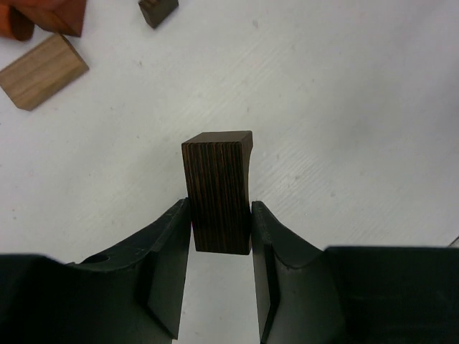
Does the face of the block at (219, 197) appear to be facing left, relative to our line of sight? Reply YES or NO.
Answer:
YES
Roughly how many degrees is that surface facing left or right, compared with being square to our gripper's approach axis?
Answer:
Left by 17°.
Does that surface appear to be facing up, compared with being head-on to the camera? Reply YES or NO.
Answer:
NO
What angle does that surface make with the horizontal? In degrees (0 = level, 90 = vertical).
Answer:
24°.
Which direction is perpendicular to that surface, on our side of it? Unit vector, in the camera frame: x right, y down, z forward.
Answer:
[-0.25, 0.27, -0.93]
